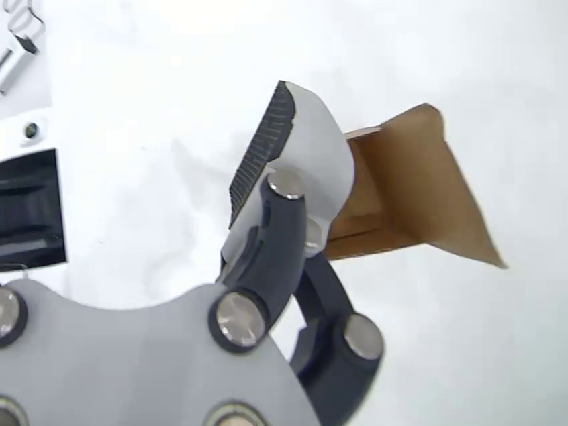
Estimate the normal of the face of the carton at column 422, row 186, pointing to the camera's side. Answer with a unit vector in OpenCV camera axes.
[-0.97, 0.25, -0.01]
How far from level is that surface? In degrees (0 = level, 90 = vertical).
84°
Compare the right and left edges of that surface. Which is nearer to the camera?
The right edge
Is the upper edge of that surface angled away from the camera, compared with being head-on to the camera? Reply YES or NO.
NO
